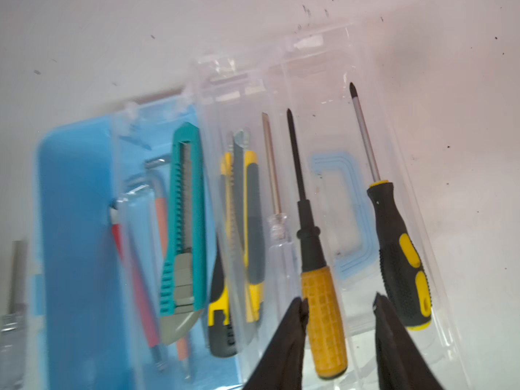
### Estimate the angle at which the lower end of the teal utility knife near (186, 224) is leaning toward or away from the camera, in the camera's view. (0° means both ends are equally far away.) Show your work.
Ends: lower (185, 339); upper (187, 123)
Axis, upper to lower (right, down, forward): (0.07, 0.98, -0.20)
Result: Toward by 8°

